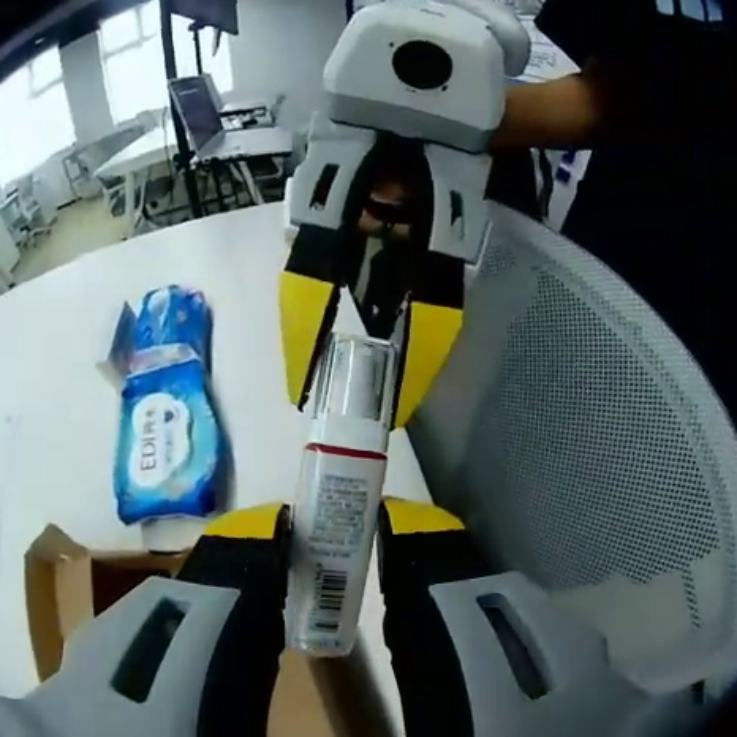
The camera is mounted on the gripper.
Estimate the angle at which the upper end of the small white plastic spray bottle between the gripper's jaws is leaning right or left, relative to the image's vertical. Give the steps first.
Ends: upper [361, 336]; lower [313, 655]
Result: 9° right
